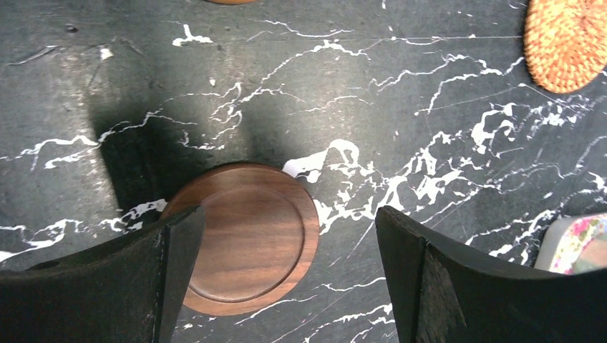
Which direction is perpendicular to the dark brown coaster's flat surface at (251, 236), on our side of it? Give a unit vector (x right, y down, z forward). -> (0.34, 0.30, -0.89)
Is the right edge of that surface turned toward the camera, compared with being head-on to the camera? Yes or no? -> No
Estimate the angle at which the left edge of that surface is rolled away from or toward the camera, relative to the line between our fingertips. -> 19° toward the camera
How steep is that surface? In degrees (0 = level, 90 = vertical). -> 2°
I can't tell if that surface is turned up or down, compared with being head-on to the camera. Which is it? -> Down
